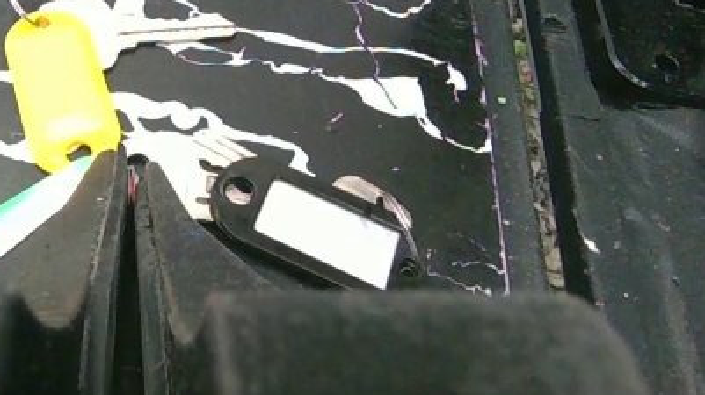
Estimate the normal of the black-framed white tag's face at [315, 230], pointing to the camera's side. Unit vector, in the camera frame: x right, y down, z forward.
(0.31, -0.47, -0.83)
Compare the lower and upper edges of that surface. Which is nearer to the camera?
The lower edge.
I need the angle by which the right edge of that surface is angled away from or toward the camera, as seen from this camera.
18 degrees away from the camera.
